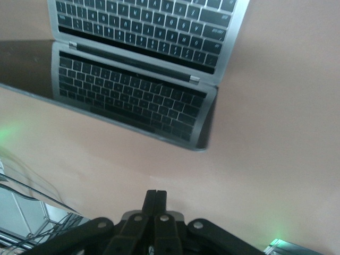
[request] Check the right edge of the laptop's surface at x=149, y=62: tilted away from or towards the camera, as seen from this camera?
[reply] towards
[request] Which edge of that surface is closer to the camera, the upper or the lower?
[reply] upper
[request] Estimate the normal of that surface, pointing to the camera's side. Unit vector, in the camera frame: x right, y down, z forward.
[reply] [-0.28, 0.50, -0.82]
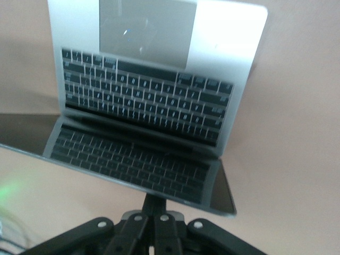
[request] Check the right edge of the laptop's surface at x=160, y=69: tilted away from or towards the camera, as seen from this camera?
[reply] towards
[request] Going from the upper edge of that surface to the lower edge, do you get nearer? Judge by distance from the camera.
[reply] no
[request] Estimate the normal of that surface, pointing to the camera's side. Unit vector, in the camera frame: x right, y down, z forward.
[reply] [-0.27, 0.41, -0.87]
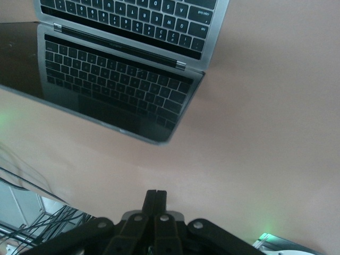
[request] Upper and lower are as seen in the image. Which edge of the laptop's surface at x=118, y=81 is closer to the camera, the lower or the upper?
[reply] lower
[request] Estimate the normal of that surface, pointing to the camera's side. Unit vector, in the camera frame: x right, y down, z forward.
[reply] [0.17, -0.73, -0.66]
